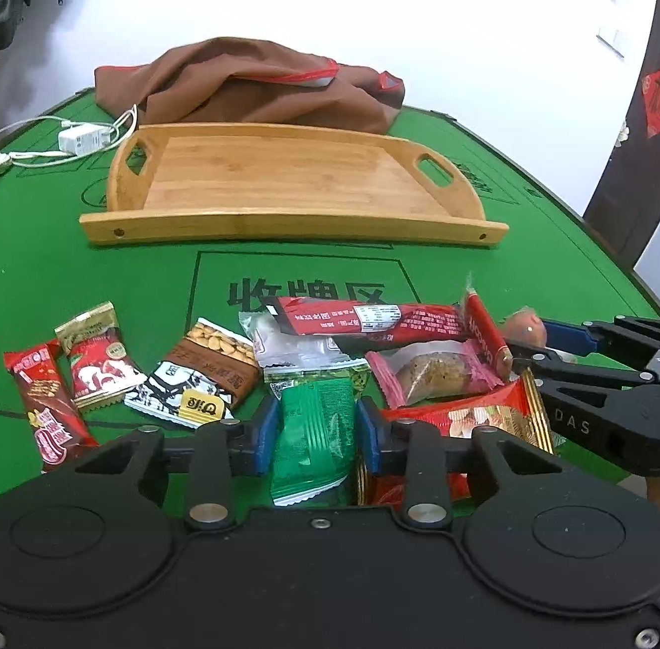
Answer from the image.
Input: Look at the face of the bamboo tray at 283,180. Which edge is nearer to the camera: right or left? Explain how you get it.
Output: Normal (right, down, forward): (0.18, -0.70, -0.70)
Result: left
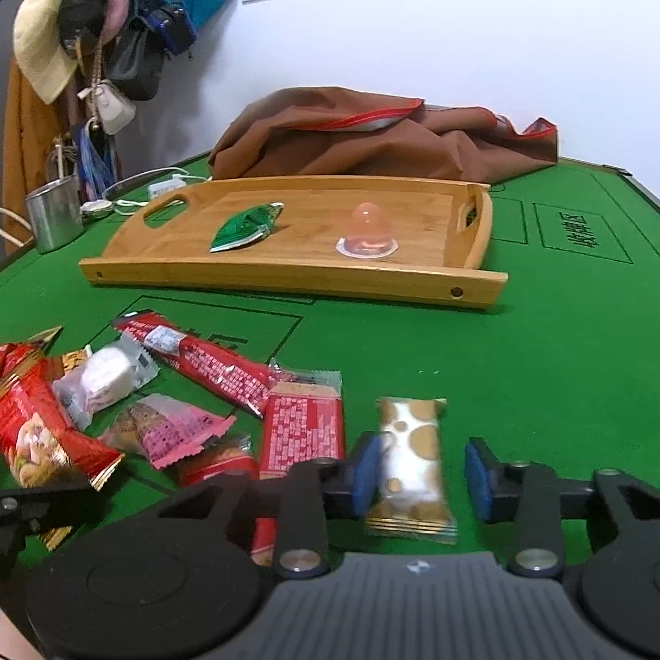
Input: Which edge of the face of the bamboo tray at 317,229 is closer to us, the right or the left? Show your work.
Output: Normal (right, down, forward): (-0.09, -0.82, -0.56)
Result: right
